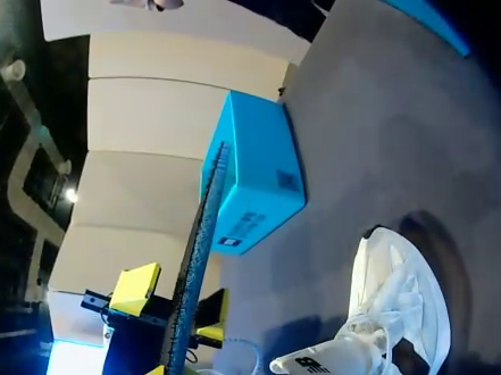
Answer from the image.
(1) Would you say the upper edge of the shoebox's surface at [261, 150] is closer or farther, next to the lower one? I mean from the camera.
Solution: farther
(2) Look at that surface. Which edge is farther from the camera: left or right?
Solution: right
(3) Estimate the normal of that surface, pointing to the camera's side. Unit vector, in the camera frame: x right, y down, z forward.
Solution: x=0.40, y=-0.51, z=-0.76
